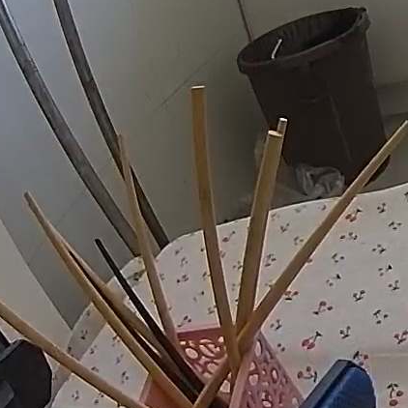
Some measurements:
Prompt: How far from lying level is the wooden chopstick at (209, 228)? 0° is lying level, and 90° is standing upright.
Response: 67 degrees

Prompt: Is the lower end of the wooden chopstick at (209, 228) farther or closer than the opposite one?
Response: farther

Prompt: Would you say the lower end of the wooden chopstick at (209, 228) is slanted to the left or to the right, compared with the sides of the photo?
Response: to the right

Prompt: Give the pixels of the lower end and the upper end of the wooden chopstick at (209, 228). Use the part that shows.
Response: (237, 369) and (197, 85)

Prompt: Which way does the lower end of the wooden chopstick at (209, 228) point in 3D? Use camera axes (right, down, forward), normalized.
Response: (0.13, 0.96, 0.25)

